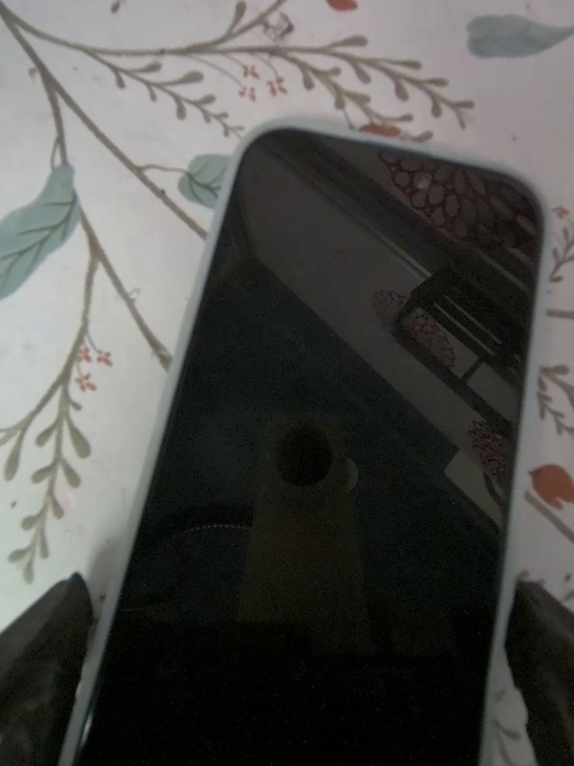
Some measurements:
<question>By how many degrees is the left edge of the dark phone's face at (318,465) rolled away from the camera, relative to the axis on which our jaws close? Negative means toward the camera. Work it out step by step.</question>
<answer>Normal (right, down, forward): [0.00, -0.09, -1.00]
Line between the fingertips: [1.00, 0.00, -0.02]
Result: -1</answer>
